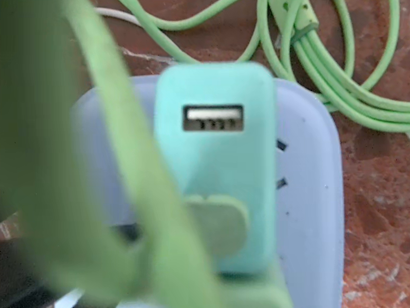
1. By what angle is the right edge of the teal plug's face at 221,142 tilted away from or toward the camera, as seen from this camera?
Toward the camera by 4°.
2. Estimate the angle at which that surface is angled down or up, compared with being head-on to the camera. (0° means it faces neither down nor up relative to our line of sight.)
Up by 6°.
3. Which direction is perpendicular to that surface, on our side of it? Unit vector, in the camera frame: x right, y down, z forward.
x=-0.11, y=-0.07, z=-0.99
